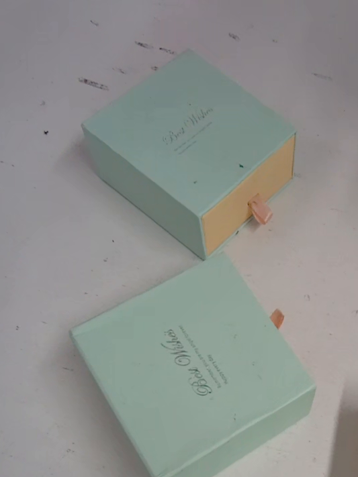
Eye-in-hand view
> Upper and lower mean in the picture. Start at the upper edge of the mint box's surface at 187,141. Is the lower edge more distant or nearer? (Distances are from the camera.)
nearer
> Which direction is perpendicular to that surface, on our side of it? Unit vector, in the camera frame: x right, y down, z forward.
x=-0.08, y=-0.62, z=-0.78
